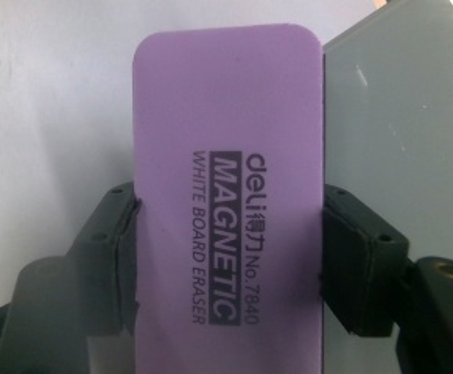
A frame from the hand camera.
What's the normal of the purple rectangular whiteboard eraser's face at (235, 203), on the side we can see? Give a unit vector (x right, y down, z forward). x=-0.03, y=0.00, z=-1.00
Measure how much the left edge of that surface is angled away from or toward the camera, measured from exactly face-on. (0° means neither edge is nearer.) 0 degrees
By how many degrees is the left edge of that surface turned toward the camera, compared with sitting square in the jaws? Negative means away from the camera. -7
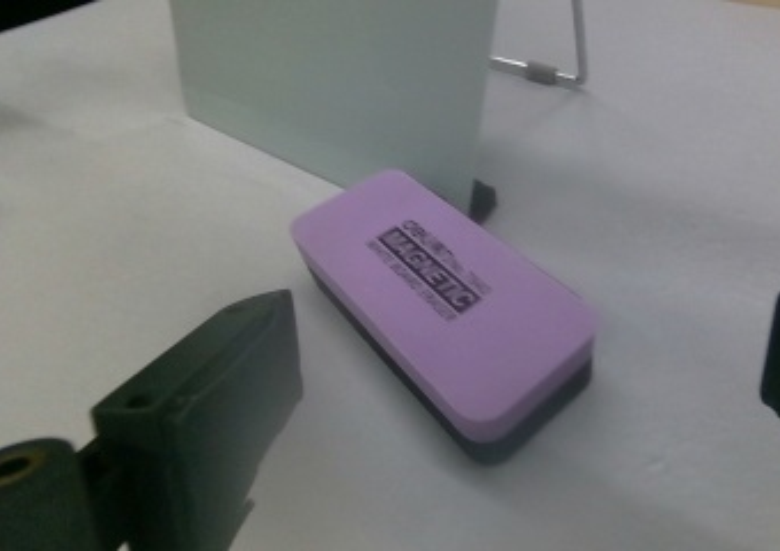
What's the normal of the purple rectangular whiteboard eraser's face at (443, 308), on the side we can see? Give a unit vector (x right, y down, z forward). x=-0.22, y=-0.65, z=-0.72
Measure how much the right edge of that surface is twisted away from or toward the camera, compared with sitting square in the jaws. 5 degrees toward
